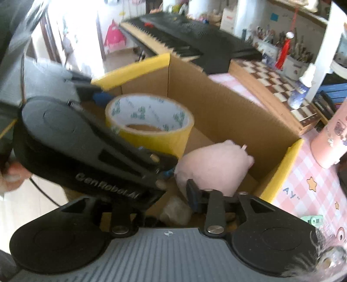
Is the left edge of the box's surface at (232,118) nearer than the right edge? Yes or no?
no

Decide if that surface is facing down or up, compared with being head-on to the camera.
down

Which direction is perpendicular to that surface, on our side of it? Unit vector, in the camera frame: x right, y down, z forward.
(-0.76, 0.47, -0.44)

